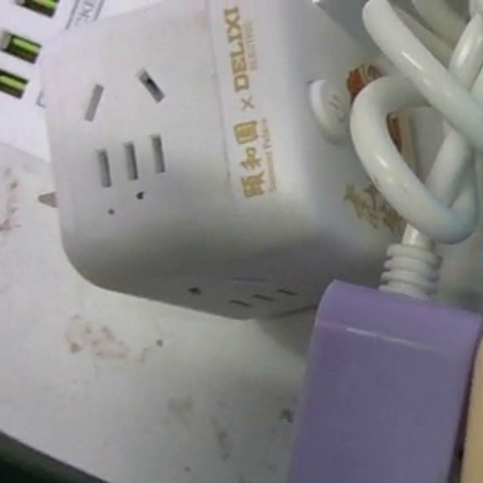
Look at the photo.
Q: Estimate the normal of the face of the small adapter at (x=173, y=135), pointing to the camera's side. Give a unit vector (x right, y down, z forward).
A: x=-0.61, y=-0.22, z=-0.76
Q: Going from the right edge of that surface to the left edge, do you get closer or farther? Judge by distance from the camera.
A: farther
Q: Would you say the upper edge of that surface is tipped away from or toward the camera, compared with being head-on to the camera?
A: away
